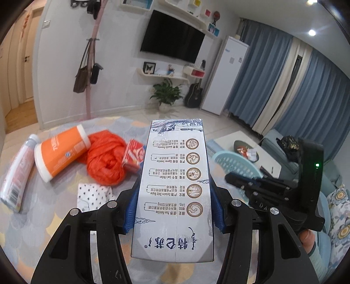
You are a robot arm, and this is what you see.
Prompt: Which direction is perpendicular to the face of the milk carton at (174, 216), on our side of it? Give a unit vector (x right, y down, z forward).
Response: [-0.04, -0.59, -0.81]

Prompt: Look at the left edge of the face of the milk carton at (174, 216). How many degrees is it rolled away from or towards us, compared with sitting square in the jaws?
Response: 3° away

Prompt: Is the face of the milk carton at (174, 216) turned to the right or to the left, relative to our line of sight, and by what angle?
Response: 3° left

